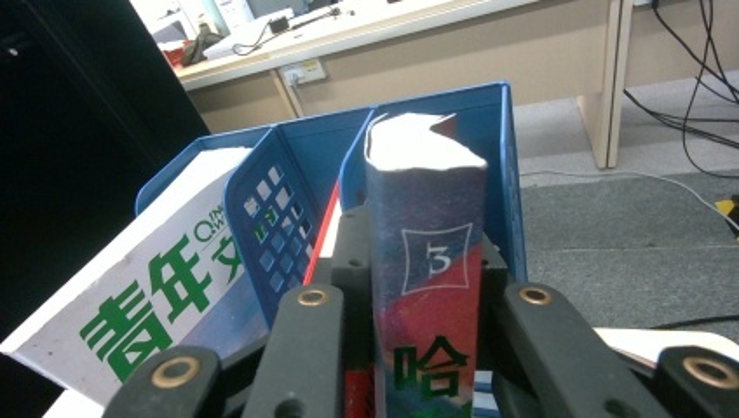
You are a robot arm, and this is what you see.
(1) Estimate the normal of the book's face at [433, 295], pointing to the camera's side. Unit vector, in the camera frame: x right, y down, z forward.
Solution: [0.06, 0.29, -0.96]
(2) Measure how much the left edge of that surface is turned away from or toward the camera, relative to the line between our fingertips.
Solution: toward the camera by 3°
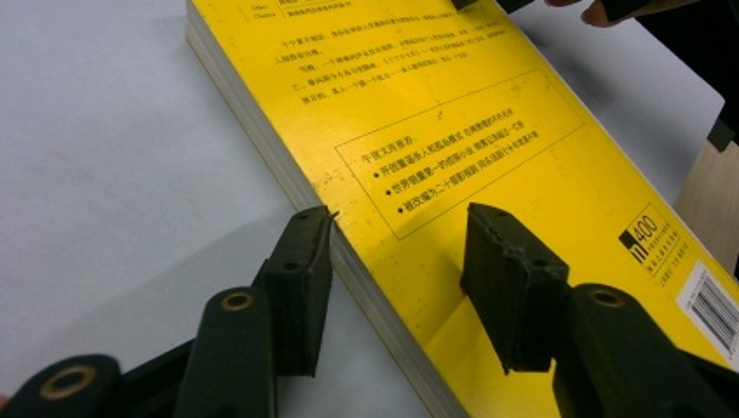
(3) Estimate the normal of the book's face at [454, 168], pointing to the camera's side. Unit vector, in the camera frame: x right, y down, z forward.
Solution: [0.37, -0.43, -0.82]
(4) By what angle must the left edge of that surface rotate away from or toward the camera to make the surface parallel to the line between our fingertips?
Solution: turn it away from the camera by 22°
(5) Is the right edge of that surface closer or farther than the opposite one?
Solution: farther
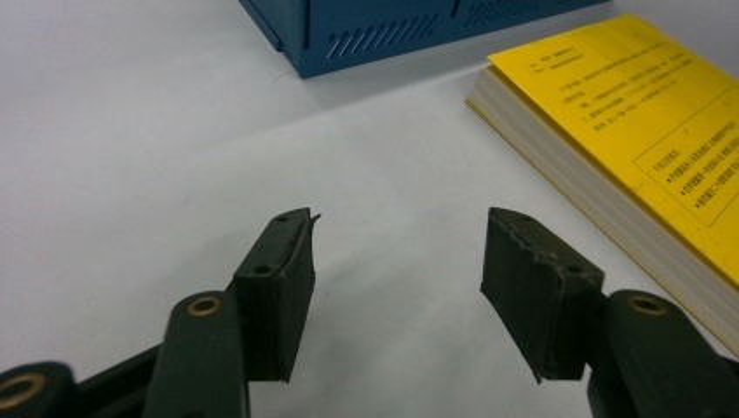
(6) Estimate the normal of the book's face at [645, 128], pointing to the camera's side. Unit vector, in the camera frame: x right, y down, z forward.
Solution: [0.20, -0.54, -0.82]
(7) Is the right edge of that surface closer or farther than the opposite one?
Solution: farther
